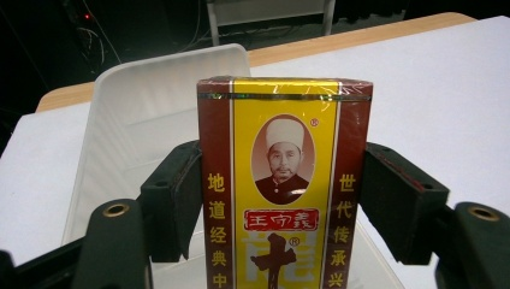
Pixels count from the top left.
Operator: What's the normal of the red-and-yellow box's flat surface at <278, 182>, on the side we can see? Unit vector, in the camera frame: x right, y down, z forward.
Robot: [0.00, 0.27, -0.96]
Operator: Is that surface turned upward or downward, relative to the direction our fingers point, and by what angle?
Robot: Upward by 3°
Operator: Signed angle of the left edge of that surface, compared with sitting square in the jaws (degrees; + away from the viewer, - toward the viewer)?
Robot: 0
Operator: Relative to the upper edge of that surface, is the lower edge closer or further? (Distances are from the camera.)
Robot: Further
